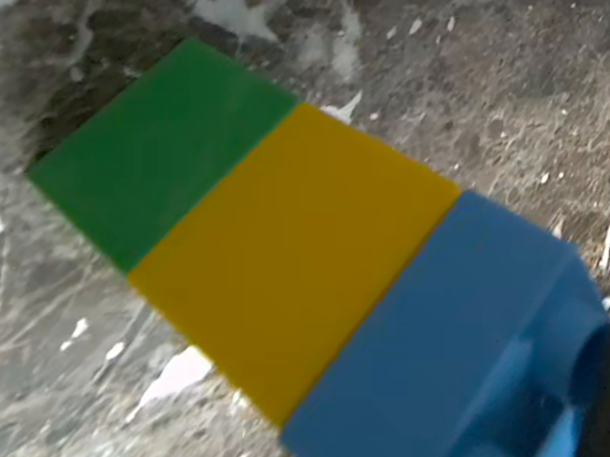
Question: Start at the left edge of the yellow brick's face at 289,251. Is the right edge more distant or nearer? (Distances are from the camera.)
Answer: nearer

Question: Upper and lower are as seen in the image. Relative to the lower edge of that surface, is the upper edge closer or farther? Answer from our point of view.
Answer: farther

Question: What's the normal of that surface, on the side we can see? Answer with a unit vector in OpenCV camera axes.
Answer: x=-0.49, y=-0.54, z=-0.68

